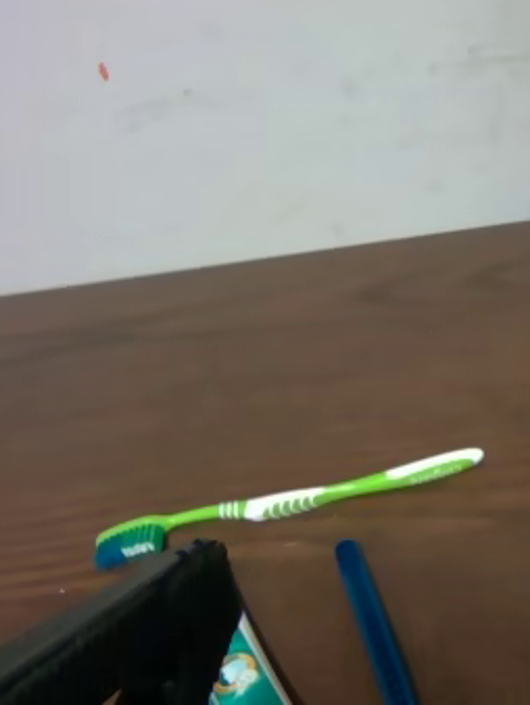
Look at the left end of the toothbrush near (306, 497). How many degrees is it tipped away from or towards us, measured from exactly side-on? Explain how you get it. Ends: left (92, 542); right (484, 460)
Axis, right to left (right, down, forward): [-0.96, 0.17, 0.20]
Result: 11° away
